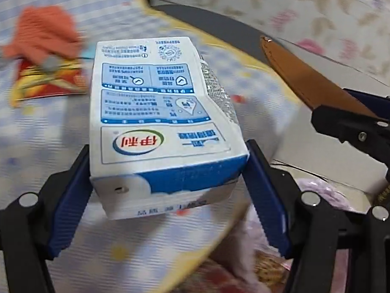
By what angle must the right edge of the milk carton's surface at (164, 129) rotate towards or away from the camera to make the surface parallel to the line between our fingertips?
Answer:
turn it 5 degrees towards the camera
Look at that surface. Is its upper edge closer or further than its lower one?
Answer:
further
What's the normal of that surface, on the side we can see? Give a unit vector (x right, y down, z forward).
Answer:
x=0.15, y=-0.70, z=-0.69
